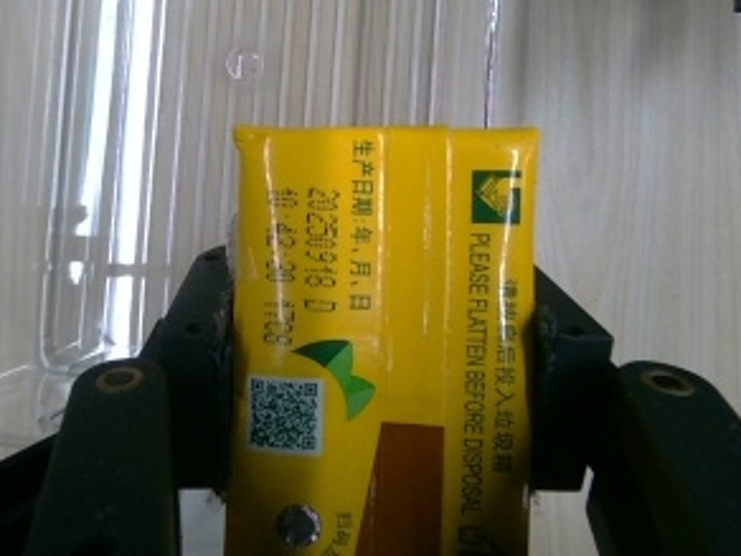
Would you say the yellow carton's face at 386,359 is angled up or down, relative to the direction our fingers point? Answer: up
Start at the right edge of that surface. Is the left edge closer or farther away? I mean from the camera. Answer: closer
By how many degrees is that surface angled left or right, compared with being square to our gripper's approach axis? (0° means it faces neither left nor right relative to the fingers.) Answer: 0°
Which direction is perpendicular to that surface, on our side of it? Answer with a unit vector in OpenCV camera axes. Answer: [0.11, 0.01, -0.99]
